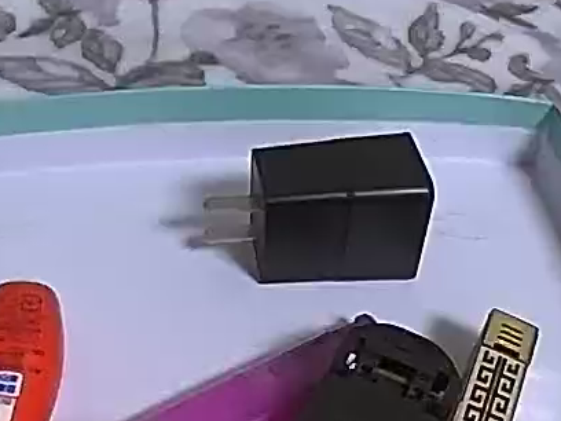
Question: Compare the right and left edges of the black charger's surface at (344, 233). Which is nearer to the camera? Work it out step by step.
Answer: Normal (right, down, forward): x=0.11, y=0.67, z=-0.74
Result: Left.

